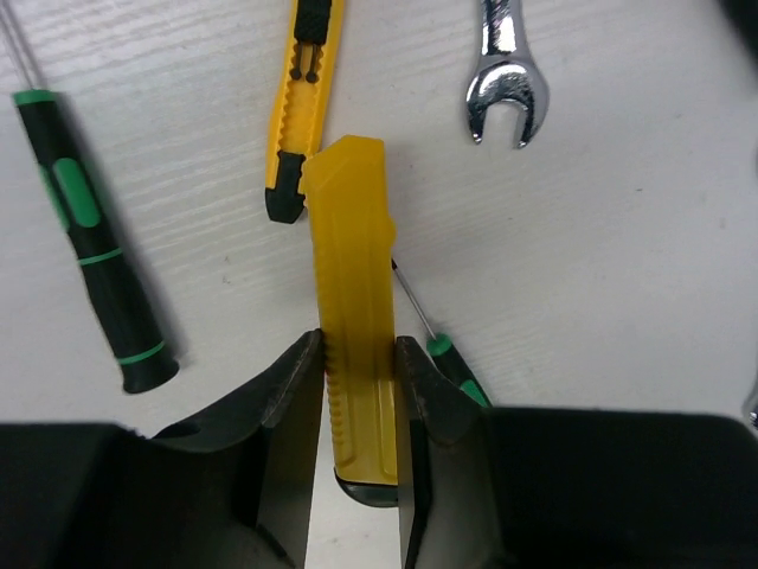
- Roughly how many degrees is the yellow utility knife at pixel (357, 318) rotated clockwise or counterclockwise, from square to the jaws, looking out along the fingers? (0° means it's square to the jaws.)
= 3° CCW
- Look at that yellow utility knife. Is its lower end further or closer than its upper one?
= further
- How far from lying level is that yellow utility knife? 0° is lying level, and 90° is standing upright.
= 3°
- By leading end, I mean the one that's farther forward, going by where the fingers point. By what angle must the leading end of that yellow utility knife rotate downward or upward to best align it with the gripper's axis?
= turn it 59° down
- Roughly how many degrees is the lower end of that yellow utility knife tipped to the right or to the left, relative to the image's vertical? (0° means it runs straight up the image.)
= 4° right
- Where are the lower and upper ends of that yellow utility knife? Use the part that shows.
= (370, 507) and (345, 135)
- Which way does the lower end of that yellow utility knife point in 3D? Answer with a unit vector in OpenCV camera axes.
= x=0.04, y=0.94, z=0.33
